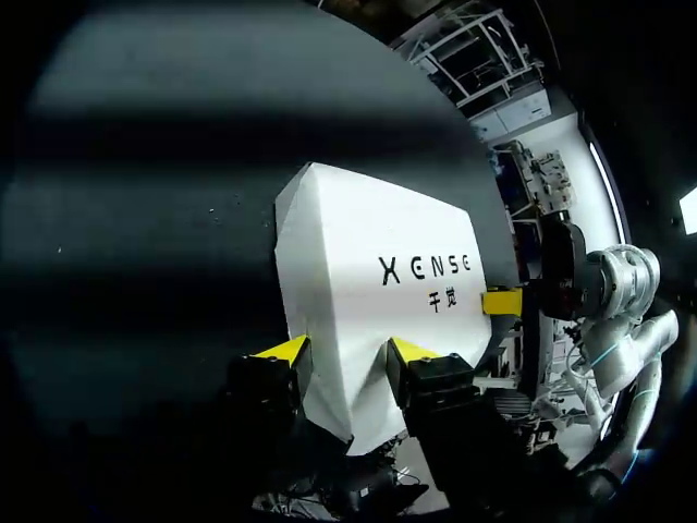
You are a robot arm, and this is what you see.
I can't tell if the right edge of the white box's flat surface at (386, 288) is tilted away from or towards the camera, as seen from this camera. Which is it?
Away.
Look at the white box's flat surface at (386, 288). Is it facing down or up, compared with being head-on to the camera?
Up.
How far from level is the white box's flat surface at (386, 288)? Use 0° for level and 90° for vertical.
1°.
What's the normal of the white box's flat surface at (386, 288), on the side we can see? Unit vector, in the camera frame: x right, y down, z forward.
(0.62, -0.18, -0.76)
